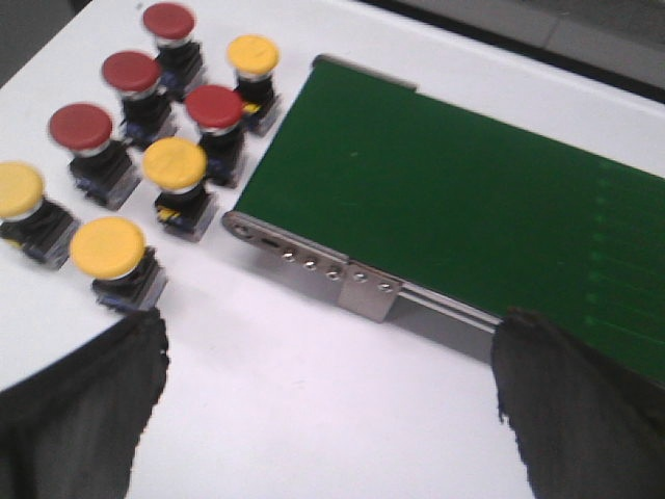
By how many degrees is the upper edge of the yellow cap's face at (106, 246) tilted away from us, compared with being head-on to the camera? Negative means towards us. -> 27
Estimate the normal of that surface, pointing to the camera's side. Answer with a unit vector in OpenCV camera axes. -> x=0.10, y=-0.43, z=-0.90
